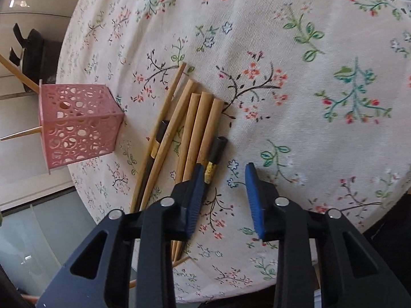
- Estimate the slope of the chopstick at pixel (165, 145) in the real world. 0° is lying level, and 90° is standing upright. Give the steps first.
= Ends: lower (141, 210); upper (194, 80)
Axis, upper to lower (right, down, forward): x=-0.43, y=0.76, z=0.49
Up: x=-0.50, y=0.28, z=-0.82
Result: 1 degree
